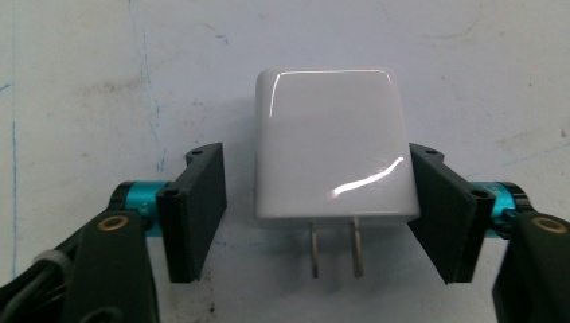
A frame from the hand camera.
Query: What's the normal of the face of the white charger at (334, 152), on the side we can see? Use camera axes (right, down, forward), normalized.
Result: [0.00, -0.32, -0.95]
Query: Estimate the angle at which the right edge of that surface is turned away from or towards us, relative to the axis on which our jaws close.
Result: 0 degrees
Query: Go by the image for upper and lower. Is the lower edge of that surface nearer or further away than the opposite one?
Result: nearer
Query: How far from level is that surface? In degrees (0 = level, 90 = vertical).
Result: 2 degrees
